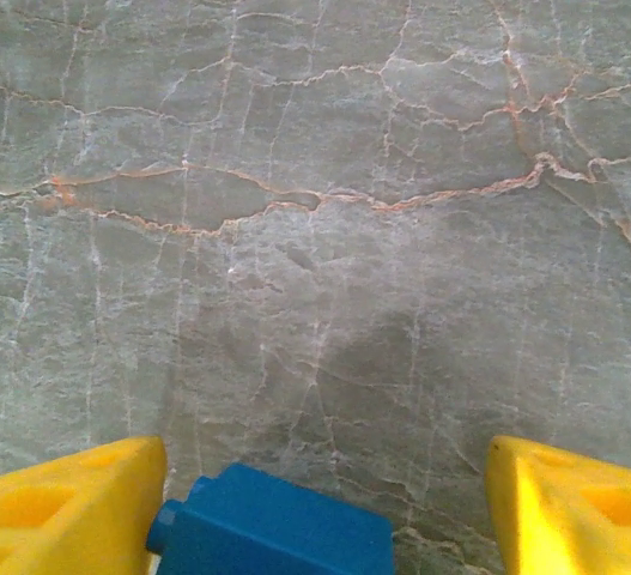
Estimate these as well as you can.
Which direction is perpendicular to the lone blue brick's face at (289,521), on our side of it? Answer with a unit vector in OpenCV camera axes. x=0.28, y=-0.96, z=-0.01
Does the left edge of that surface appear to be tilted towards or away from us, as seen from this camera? Towards
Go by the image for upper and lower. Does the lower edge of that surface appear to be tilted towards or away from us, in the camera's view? Towards
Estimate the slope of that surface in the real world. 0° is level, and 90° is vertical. 84 degrees
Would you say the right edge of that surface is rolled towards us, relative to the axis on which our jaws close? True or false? False
